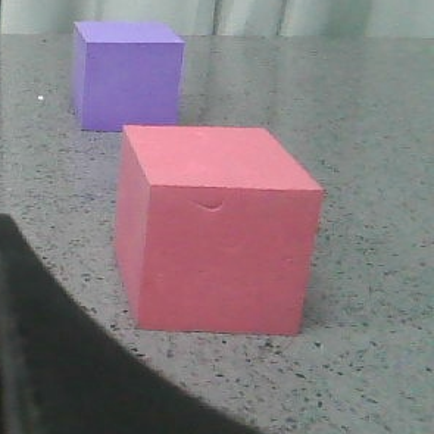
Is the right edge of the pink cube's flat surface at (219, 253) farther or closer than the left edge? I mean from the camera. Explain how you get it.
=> Normal (right, down, forward): (0.22, 0.47, -0.85)
Result: Farther
